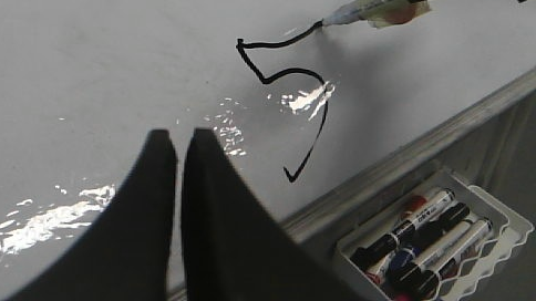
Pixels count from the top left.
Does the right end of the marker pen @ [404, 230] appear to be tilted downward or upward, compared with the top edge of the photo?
upward
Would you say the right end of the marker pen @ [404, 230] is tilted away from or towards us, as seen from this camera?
away from us
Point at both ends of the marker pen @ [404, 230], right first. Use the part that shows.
[453, 192] and [356, 266]
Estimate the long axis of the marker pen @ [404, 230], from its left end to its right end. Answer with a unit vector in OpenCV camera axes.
(0.71, -0.36, 0.60)
